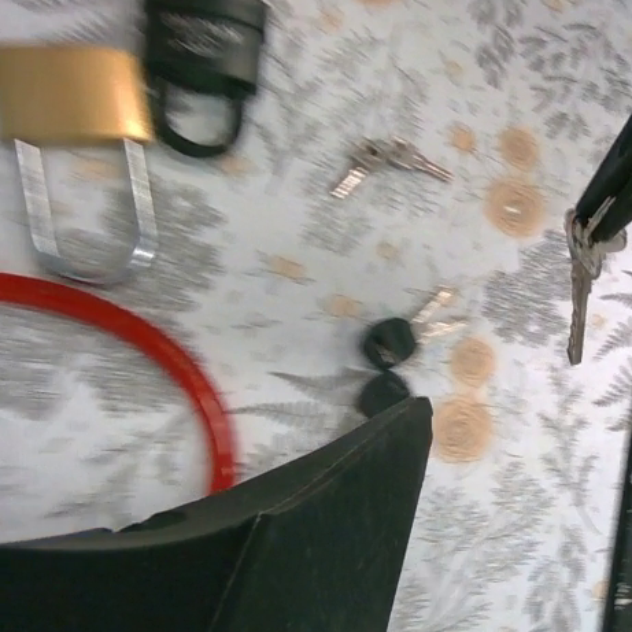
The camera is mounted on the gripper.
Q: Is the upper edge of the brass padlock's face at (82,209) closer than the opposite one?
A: no
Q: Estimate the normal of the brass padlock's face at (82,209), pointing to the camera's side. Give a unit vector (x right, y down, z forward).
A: [0.03, -0.18, -0.98]
